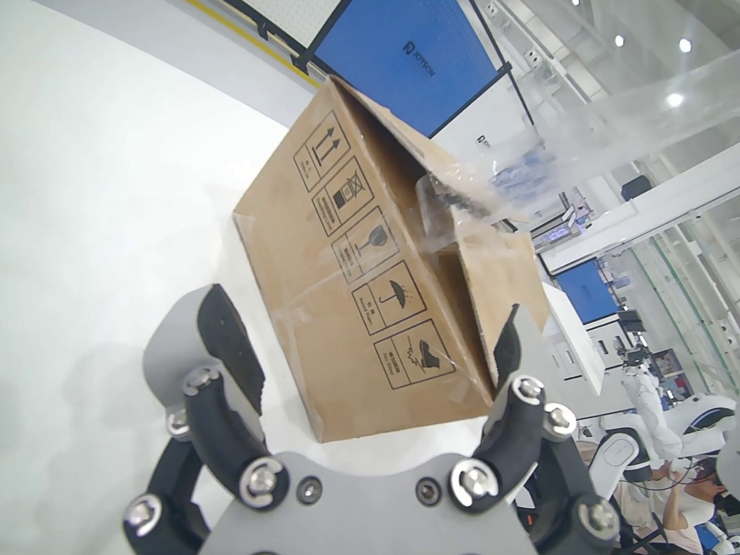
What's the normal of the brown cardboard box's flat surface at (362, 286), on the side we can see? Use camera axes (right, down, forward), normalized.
x=-0.57, y=0.09, z=-0.82
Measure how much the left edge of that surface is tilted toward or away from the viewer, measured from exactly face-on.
37 degrees away from the viewer
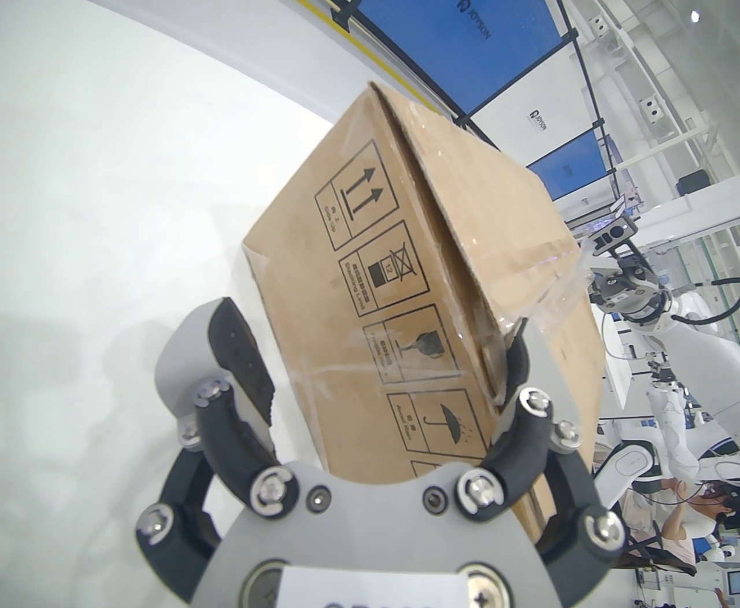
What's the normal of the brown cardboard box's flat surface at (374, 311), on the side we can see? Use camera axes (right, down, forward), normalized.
x=-0.64, y=0.20, z=-0.74
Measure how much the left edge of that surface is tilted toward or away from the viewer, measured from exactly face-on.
40 degrees away from the viewer
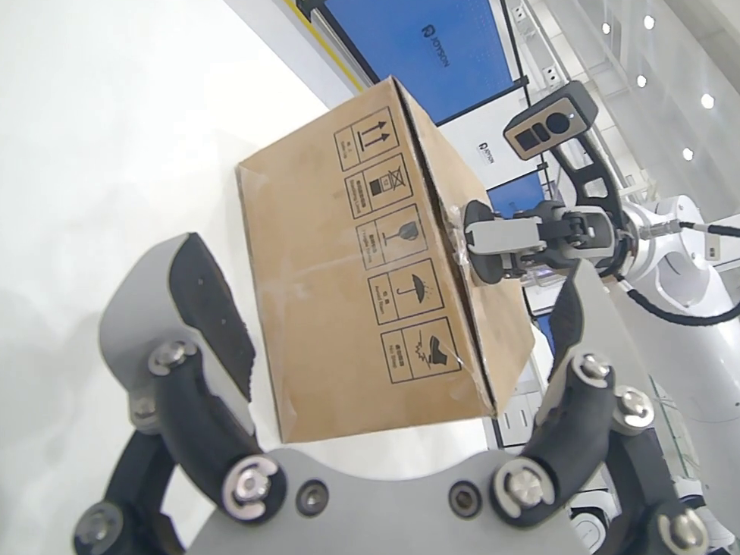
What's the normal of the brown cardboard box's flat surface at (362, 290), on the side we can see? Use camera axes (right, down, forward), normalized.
x=-0.41, y=-0.06, z=-0.91
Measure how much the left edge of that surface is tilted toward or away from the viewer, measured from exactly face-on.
25 degrees away from the viewer
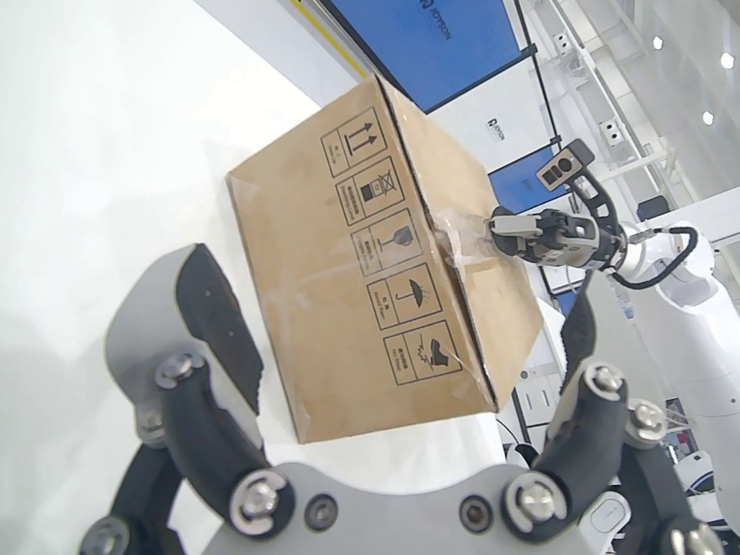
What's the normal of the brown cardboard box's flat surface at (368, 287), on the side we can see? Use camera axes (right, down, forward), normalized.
x=-0.47, y=0.08, z=-0.88
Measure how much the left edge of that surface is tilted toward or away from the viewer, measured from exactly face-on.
28 degrees away from the viewer
